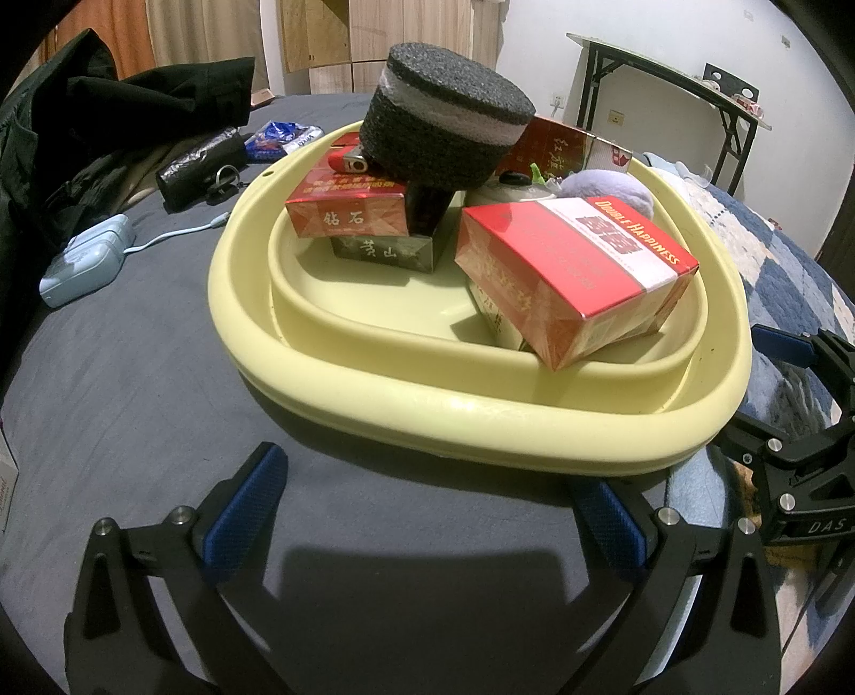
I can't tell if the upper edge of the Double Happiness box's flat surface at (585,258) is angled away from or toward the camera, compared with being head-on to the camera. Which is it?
away
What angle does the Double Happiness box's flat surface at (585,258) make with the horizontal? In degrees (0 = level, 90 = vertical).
4°
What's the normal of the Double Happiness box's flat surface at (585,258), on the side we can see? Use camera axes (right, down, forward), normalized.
x=0.06, y=-0.60, z=-0.79
